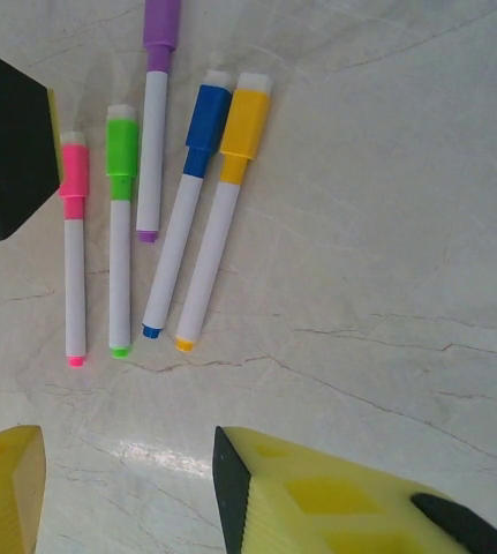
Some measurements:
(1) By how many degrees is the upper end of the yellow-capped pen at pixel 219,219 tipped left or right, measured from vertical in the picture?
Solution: 15 degrees right
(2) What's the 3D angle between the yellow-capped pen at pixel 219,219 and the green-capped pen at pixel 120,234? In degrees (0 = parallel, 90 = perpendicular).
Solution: 12 degrees
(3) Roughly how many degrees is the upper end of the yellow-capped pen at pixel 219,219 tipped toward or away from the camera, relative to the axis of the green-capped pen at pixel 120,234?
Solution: 0 degrees
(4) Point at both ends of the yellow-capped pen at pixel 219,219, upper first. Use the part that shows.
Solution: 259,74 and 183,351
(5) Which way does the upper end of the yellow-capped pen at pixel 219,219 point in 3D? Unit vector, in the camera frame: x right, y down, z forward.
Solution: [0.28, -0.94, -0.19]
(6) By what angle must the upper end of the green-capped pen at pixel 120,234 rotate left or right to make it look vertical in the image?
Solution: Turn it 1 degree left
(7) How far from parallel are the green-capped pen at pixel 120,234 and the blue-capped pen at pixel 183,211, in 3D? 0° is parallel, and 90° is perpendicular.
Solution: 13 degrees
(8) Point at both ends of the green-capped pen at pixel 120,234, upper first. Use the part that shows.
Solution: 123,105 and 118,357
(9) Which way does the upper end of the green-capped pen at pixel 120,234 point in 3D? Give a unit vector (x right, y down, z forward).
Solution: [0.08, -0.98, -0.21]
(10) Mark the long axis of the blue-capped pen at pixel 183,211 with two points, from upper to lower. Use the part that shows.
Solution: 221,71 and 148,337
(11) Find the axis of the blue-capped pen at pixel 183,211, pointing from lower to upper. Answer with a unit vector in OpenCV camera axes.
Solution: [0.30, -0.93, -0.21]
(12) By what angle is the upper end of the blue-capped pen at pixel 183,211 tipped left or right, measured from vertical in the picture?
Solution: 15 degrees right
